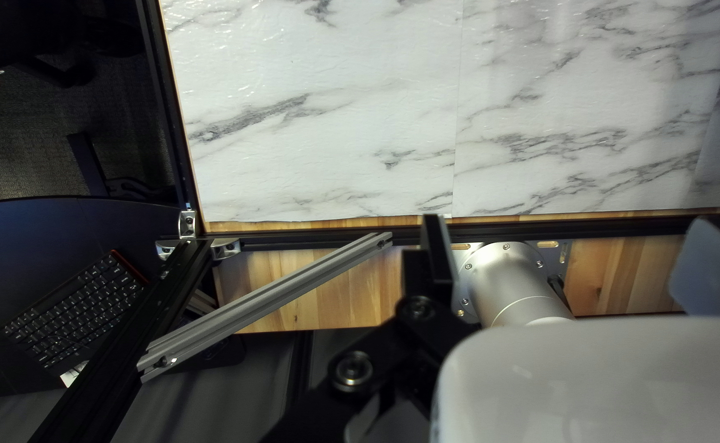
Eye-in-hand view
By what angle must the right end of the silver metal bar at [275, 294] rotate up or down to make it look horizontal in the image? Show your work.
Ends: right [391, 233]; left [135, 368]
Result: Turn it 28 deg down
